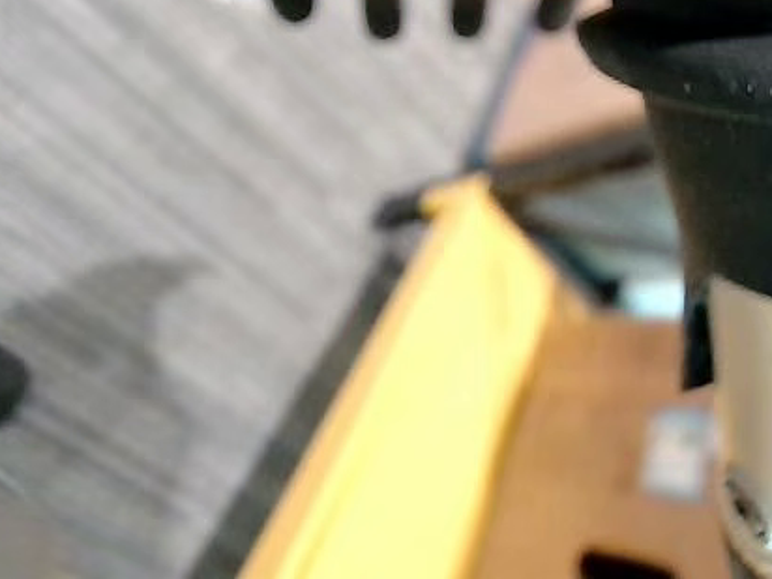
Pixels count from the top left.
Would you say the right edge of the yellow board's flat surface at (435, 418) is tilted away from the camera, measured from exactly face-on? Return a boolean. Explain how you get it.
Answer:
Normal (right, down, forward): x=0.55, y=-0.08, z=-0.83
Result: True
